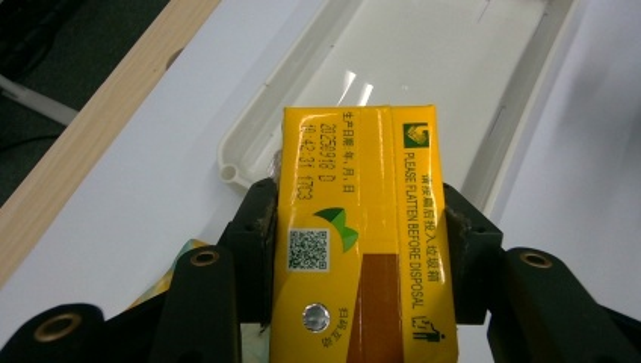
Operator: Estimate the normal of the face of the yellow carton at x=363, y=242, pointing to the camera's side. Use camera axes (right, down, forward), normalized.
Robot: [-0.02, -0.34, -0.94]
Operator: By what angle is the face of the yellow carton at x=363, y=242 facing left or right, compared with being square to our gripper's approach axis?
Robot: left by 2°
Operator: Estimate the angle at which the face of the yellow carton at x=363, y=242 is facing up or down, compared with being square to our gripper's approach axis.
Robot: up by 37°
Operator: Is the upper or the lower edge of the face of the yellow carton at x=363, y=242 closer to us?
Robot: lower
